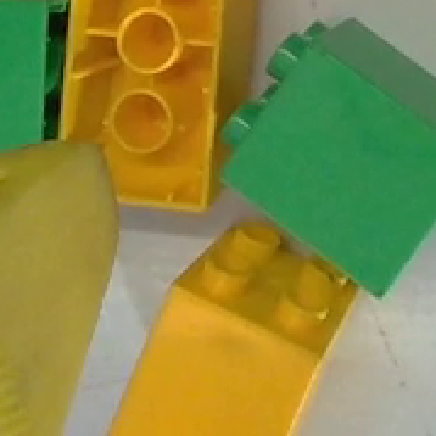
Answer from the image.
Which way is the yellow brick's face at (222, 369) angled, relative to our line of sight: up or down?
Down
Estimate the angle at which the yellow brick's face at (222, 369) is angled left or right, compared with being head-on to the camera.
21° left
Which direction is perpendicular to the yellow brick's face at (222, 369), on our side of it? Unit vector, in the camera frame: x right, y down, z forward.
[-0.34, 0.29, -0.89]
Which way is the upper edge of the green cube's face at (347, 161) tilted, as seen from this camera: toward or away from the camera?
Toward
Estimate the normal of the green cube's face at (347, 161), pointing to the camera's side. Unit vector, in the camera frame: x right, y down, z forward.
[-0.35, 0.30, -0.89]
